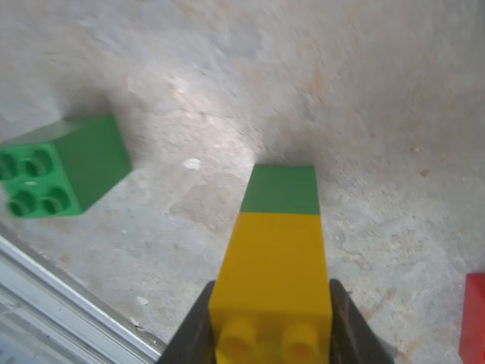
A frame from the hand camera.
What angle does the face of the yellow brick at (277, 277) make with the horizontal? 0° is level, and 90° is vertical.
89 degrees.
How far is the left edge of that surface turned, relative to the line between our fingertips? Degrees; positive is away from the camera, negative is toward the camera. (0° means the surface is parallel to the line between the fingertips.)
0
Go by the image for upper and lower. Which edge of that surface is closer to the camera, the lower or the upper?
Lower.
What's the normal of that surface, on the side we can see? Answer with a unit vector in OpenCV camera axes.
[-0.05, -0.85, -0.52]
